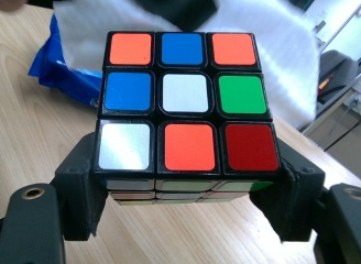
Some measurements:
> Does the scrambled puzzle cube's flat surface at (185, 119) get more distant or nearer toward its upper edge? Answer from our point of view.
more distant
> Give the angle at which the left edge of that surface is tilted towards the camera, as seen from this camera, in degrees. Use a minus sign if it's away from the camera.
7
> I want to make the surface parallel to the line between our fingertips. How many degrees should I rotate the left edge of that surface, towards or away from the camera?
0°
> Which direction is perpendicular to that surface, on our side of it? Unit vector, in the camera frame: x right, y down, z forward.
(0.10, -0.32, -0.94)
